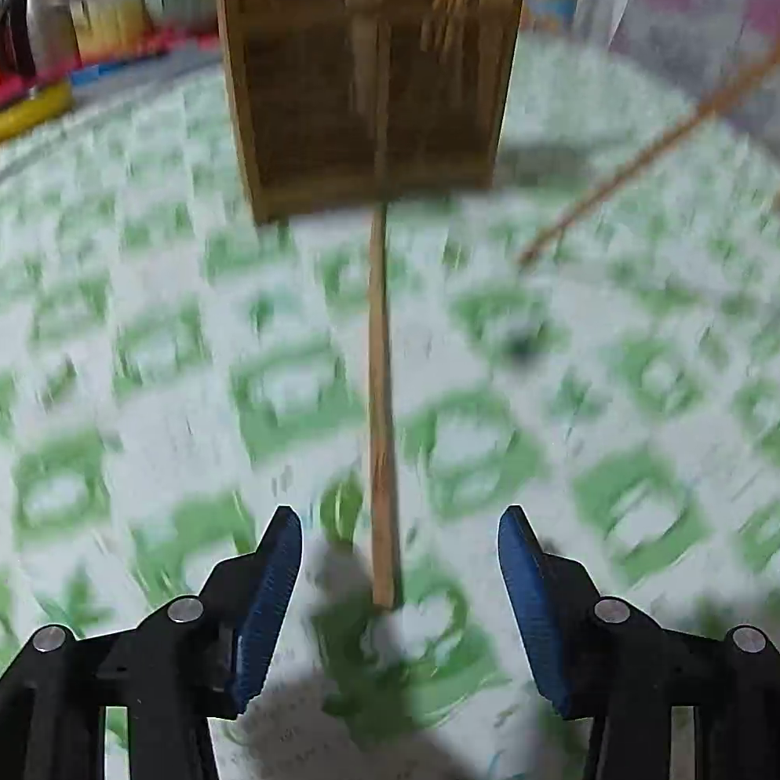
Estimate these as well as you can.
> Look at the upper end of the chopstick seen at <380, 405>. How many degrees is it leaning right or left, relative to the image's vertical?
Left by 1°.
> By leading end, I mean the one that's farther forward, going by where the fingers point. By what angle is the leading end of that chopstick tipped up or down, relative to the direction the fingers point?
Up by 38°.
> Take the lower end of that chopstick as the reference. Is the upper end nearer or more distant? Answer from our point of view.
More distant.
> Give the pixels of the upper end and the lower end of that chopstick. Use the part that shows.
<376, 202> and <387, 609>
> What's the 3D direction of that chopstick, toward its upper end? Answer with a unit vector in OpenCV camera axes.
[-0.03, -0.79, 0.61]
